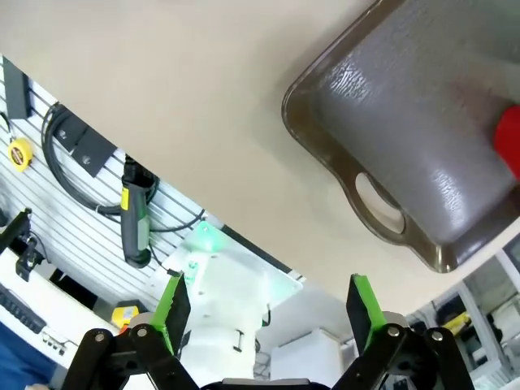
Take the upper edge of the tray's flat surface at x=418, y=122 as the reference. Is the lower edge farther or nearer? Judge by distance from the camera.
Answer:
Farther.
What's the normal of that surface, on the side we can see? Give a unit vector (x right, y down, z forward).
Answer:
x=-0.08, y=0.53, z=-0.84
